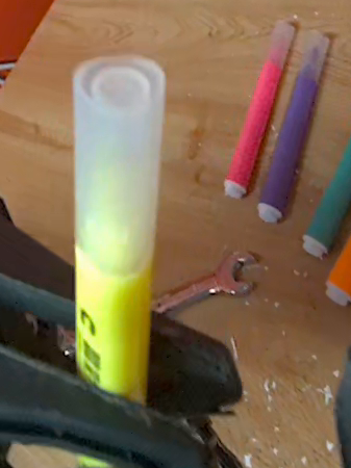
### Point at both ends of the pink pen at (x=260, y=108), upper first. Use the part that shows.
(x=288, y=20) and (x=233, y=197)

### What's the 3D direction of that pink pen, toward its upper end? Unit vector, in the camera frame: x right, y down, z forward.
[0.36, -0.88, 0.31]

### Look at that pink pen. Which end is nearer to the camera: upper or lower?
the lower end

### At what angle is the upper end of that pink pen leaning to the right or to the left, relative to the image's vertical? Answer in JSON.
{"direction": "right", "degrees": 17}

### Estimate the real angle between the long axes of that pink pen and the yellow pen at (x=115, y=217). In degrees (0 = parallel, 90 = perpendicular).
65 degrees

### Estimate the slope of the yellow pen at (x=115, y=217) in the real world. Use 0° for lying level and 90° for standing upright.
50 degrees

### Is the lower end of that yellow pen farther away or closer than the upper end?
farther away

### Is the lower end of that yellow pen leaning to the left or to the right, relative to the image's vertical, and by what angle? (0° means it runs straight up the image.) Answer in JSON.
{"direction": "left", "degrees": 1}

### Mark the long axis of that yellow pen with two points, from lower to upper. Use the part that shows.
(x=112, y=400) and (x=118, y=56)

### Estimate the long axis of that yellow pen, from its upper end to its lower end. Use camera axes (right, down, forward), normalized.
[-0.07, 0.70, 0.72]

